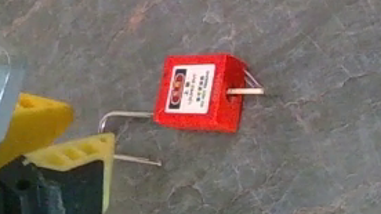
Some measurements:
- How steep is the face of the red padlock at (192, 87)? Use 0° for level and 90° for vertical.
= 1°
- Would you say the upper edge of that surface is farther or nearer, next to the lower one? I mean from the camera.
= Farther
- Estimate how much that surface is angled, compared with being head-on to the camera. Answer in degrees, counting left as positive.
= 39
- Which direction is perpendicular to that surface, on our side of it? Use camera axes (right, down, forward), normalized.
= [-0.61, -0.26, -0.75]
